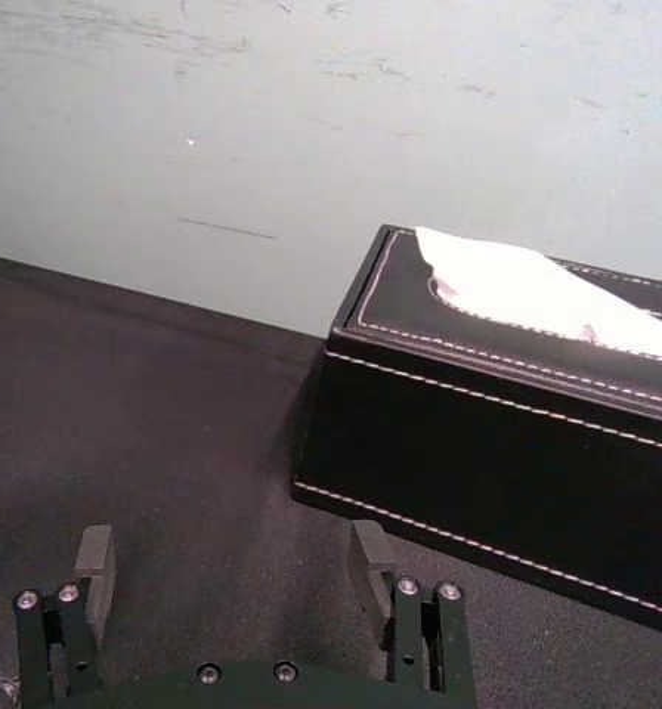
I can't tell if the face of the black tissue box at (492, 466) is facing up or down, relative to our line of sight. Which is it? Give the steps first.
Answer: Normal (right, down, forward): x=-0.22, y=0.50, z=-0.84
Result: Down
